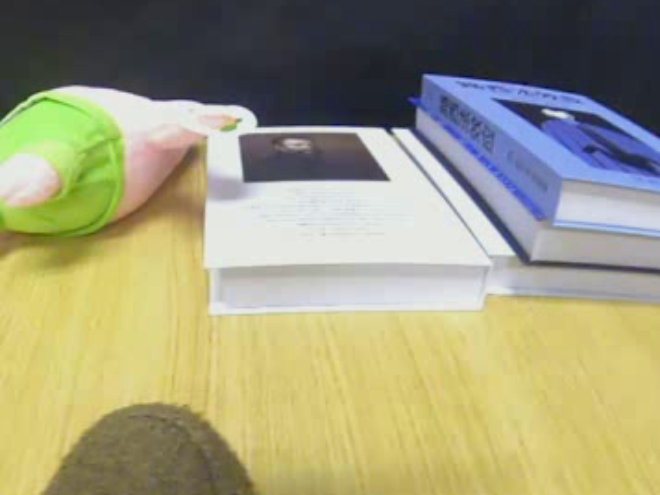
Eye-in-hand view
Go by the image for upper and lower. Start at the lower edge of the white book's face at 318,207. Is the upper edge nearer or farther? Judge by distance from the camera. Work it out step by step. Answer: Normal (right, down, forward): x=0.04, y=-0.84, z=-0.53
Result: farther
